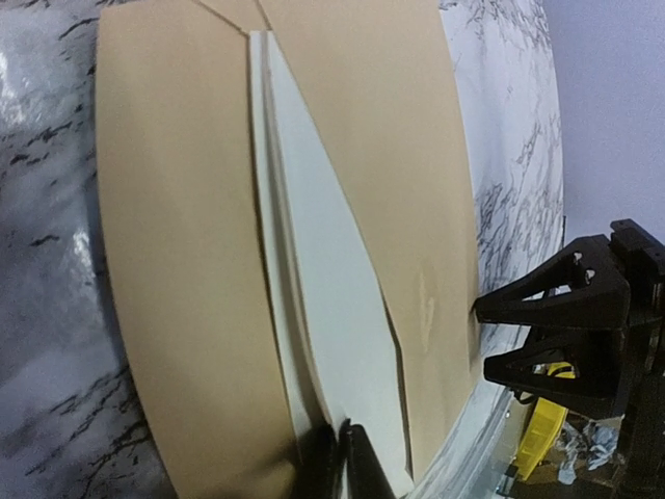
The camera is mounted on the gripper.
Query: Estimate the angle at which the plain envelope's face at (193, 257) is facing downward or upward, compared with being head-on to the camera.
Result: down by 8°
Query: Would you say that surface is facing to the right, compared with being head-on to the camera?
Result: yes
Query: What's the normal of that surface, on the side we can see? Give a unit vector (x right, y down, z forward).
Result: [0.71, 0.11, -0.69]
